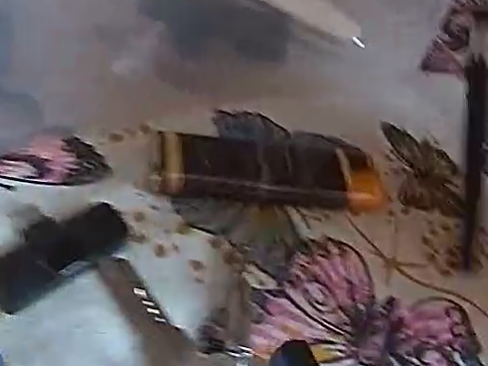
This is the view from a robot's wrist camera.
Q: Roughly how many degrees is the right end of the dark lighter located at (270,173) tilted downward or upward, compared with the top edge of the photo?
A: down by 5°
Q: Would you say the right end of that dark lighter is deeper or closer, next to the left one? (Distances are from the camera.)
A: deeper
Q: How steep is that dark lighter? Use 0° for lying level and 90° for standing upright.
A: 1°
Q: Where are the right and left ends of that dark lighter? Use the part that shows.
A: (387,183) and (151,163)
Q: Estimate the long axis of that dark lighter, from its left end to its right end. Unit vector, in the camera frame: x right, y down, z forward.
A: [0.95, 0.07, 0.31]
